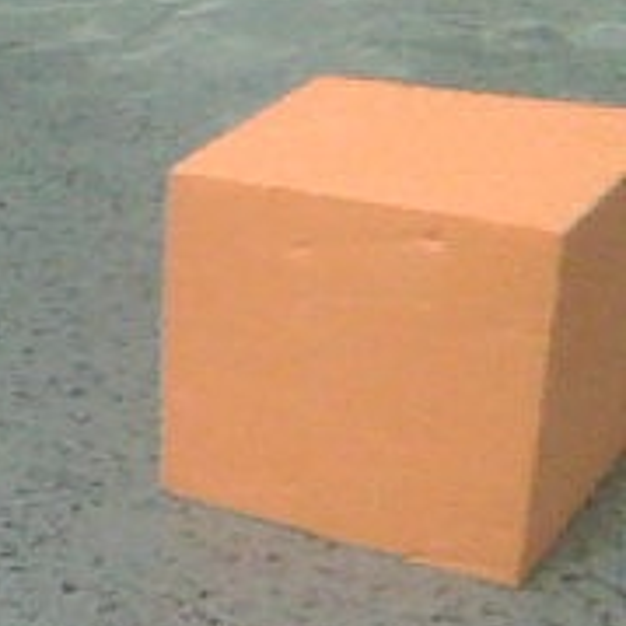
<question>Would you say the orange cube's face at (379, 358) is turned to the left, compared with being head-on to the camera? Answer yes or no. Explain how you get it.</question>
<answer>Normal (right, down, forward): [-0.39, 0.35, -0.85]
Result: yes</answer>
